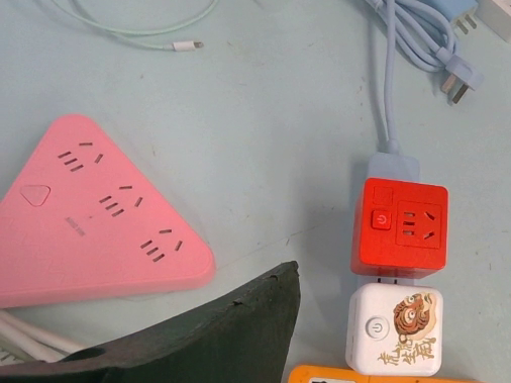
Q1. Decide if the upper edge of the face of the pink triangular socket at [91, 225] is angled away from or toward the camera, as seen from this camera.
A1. Away from the camera

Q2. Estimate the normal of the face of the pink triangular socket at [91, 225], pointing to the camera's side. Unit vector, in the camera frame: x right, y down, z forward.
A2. (0.03, -0.40, -0.92)

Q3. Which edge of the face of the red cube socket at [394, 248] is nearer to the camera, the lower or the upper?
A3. The lower edge

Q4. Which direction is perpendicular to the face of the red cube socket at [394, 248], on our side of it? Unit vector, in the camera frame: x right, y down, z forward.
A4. (-0.11, -0.29, -0.95)

